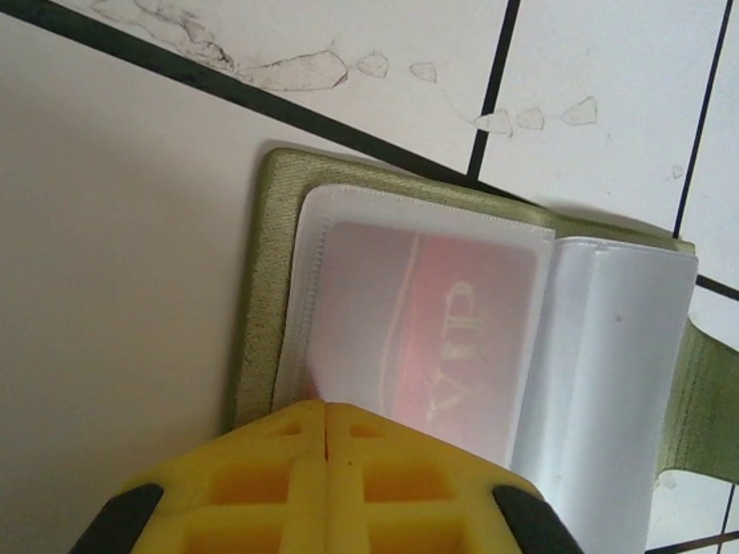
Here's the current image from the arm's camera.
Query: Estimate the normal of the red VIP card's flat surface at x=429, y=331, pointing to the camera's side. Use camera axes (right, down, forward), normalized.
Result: x=0.59, y=0.19, z=-0.79
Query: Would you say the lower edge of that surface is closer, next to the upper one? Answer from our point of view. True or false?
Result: false
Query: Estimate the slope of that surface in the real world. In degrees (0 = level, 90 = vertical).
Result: 2°
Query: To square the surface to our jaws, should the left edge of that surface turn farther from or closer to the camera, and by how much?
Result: turn it 30° farther from the camera
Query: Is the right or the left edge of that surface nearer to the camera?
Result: left
